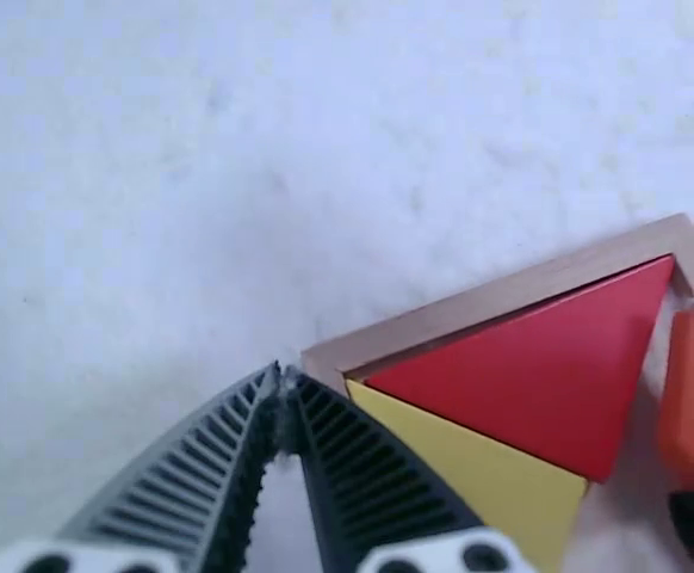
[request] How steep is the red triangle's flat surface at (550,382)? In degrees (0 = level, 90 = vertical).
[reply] 3 deg.
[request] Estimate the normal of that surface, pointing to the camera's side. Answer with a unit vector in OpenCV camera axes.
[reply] x=0.05, y=-0.21, z=-0.98
